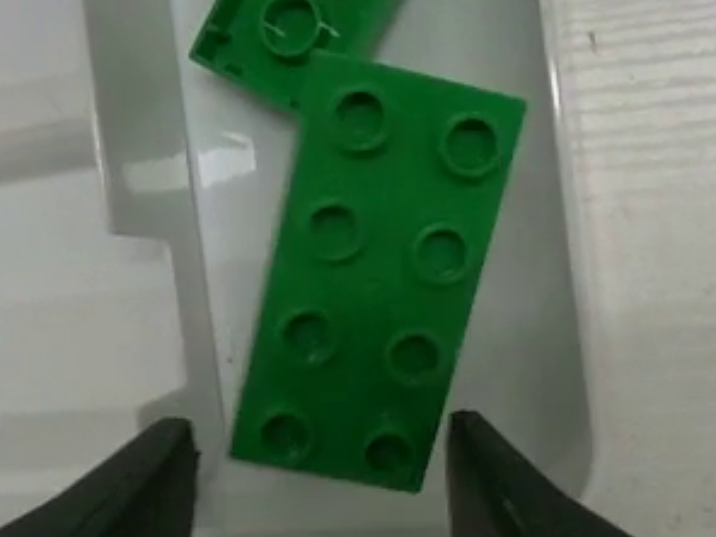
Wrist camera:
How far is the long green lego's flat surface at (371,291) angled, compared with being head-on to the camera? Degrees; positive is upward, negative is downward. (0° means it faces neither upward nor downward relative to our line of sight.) -4
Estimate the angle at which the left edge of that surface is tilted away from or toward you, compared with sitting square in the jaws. away by 5 degrees
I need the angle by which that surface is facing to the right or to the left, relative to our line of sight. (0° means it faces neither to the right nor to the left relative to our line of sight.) left by 4 degrees
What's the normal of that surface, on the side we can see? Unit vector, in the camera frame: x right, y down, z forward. x=-0.09, y=0.05, z=-0.99
